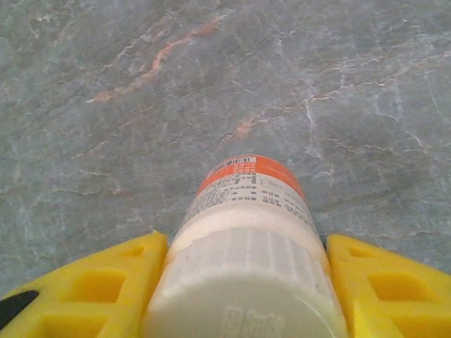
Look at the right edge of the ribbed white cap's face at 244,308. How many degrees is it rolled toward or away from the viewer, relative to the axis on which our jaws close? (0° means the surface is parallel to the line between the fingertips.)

Toward by 4°

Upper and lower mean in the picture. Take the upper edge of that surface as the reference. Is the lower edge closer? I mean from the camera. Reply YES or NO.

NO

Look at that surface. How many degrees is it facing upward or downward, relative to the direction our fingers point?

Up by 27°

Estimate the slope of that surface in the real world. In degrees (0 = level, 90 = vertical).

17°

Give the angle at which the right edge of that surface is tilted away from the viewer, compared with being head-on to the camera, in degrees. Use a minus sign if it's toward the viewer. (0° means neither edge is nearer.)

-5

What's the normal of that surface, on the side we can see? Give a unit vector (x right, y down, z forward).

(-0.13, 0.11, -0.98)

